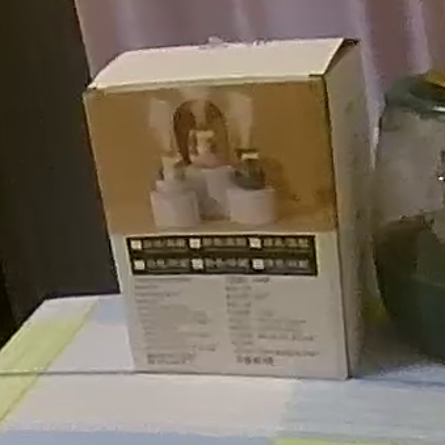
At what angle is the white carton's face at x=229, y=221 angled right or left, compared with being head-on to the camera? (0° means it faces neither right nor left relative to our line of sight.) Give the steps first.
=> Normal (right, down, forward): [-0.27, 0.32, -0.91]
Result: 16 degrees left
